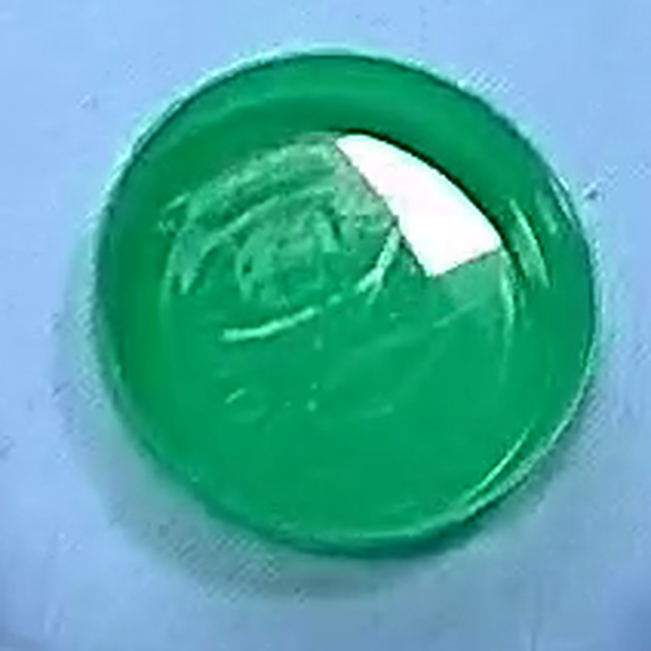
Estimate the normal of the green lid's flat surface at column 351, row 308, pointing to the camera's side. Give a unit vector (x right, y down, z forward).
[0.21, -0.09, -0.97]
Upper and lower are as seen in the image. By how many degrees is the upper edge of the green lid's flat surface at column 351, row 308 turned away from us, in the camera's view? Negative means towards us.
6
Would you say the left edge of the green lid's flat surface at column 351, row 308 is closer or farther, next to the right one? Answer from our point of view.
Closer
